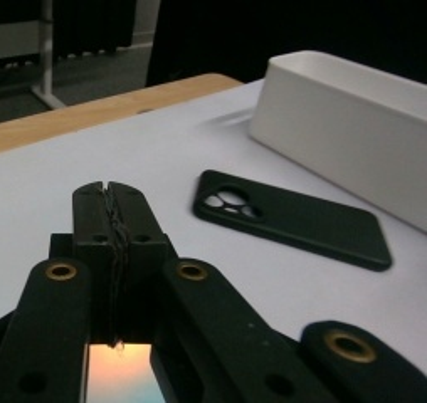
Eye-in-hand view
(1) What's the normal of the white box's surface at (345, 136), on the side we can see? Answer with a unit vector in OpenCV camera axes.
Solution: [-0.64, 0.34, -0.69]
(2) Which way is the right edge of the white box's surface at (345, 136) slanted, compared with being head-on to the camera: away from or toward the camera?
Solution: Toward
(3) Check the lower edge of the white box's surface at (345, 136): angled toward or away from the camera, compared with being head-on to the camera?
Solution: Away
